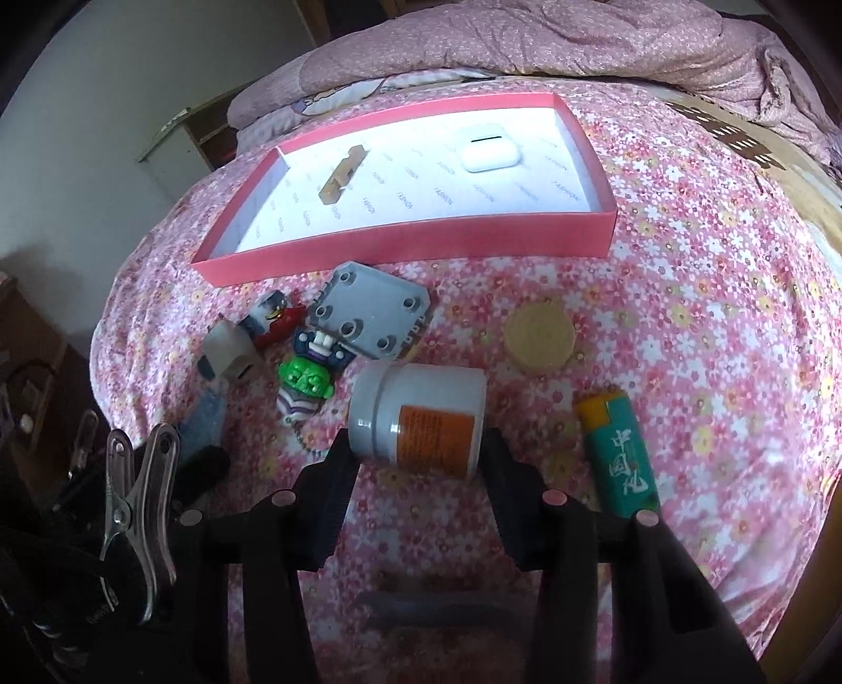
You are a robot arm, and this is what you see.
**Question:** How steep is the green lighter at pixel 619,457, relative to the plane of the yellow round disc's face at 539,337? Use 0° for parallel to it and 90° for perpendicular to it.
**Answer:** 5°

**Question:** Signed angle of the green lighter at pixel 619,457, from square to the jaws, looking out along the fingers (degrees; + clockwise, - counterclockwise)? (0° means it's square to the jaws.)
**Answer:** -13

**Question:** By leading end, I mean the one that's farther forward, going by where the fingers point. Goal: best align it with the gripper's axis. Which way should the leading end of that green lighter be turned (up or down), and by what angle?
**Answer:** turn it 45° down

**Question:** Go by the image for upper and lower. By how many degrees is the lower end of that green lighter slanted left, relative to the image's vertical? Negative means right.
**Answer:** -16

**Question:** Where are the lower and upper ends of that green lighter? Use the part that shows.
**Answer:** 635,523 and 597,392

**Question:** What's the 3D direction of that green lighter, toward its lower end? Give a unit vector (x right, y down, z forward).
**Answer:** (0.16, 0.83, -0.53)

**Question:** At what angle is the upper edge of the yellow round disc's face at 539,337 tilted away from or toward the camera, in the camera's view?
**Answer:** 24° away

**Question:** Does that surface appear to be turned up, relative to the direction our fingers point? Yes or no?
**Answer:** yes

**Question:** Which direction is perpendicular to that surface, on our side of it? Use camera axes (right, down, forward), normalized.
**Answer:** (-0.27, -0.39, -0.88)

